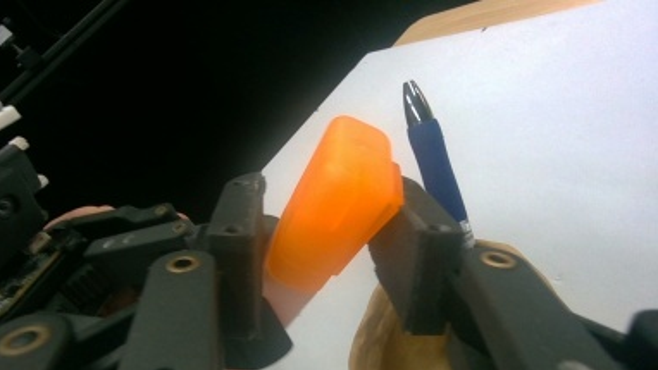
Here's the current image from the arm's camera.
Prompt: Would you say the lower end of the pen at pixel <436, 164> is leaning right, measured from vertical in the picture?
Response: Yes

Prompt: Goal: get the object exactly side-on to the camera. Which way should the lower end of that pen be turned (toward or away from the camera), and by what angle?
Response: Turn it toward the camera by 4 degrees

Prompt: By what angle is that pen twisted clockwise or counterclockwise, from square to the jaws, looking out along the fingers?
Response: Counterclockwise by 24 degrees

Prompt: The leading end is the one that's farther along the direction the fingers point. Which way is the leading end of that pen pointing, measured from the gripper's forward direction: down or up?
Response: Up

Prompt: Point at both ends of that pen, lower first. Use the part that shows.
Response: <469, 247> and <404, 83>

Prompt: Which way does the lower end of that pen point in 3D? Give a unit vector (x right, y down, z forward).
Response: [0.38, 0.93, 0.01]

